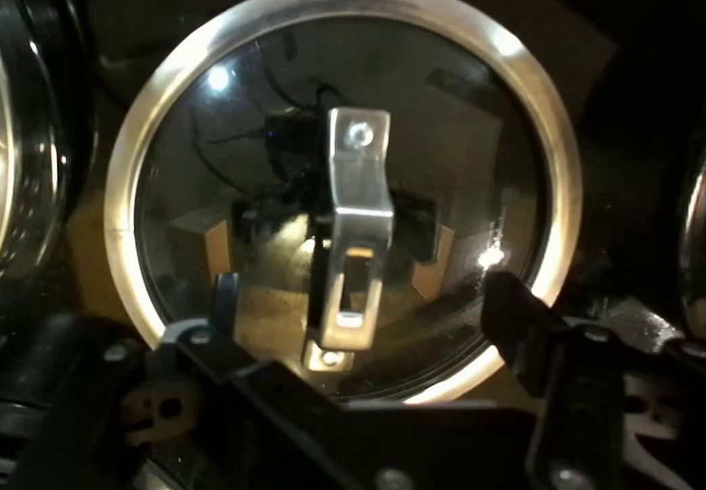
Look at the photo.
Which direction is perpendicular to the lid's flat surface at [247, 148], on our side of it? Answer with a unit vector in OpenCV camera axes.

[0.16, 0.37, -0.91]

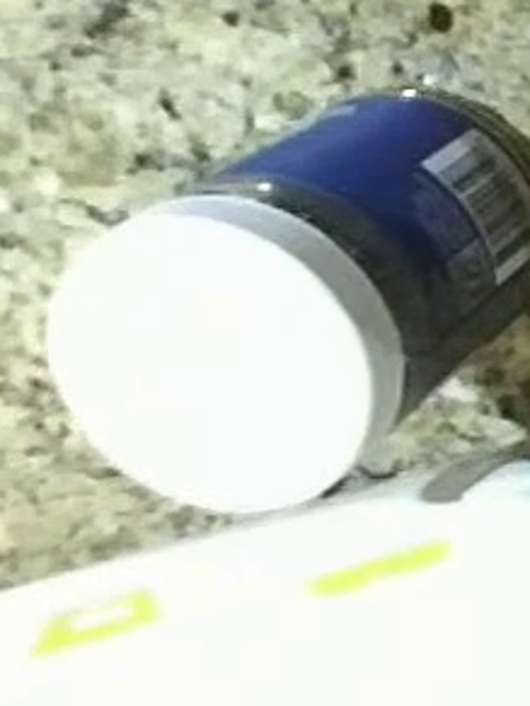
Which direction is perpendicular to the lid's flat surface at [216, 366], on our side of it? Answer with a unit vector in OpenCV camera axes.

[-0.49, 0.39, -0.78]

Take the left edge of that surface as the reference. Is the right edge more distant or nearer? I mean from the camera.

Nearer.

